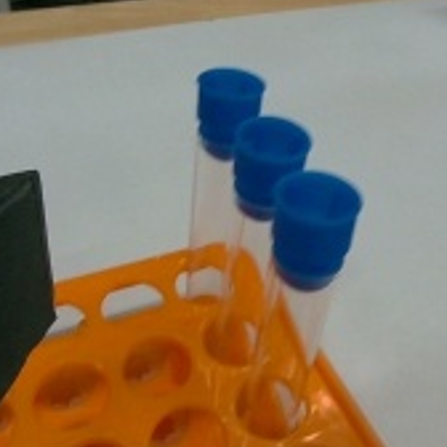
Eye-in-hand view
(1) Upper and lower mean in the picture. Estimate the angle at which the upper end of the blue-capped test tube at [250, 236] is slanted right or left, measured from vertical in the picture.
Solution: Right by 12°
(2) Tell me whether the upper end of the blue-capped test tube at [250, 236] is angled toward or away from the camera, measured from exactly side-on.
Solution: Toward
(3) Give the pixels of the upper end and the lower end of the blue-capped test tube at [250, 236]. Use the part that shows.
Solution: [276, 116] and [223, 362]
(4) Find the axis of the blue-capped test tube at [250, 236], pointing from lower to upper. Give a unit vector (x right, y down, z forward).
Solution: x=0.11, y=-0.66, z=-0.74
